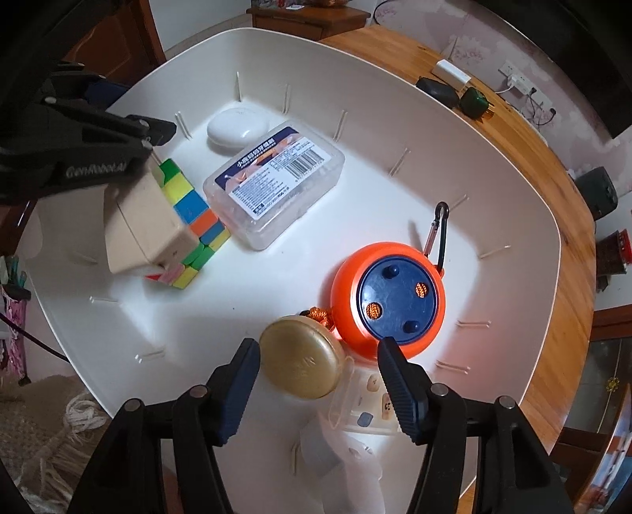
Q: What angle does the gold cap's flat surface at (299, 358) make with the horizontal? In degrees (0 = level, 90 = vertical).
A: 24 deg.
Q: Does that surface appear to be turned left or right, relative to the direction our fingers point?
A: Left.
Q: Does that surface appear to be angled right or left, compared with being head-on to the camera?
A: Left.
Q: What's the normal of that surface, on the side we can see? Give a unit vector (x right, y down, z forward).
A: [-0.26, -0.07, -0.96]
